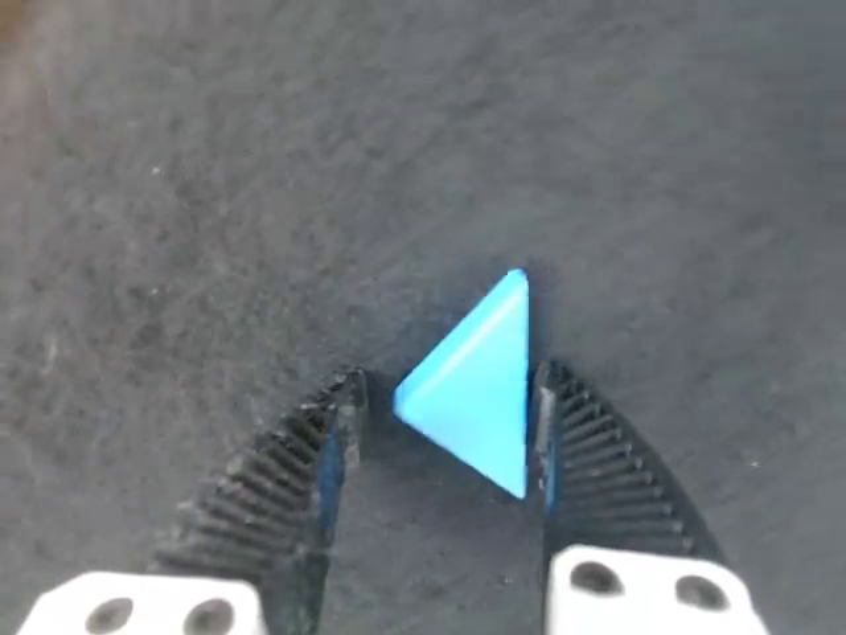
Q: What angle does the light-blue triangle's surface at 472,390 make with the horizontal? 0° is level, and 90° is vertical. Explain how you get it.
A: Normal (right, down, forward): x=-0.01, y=0.28, z=-0.96
Up: x=0.08, y=0.41, z=-0.91
Result: 10°
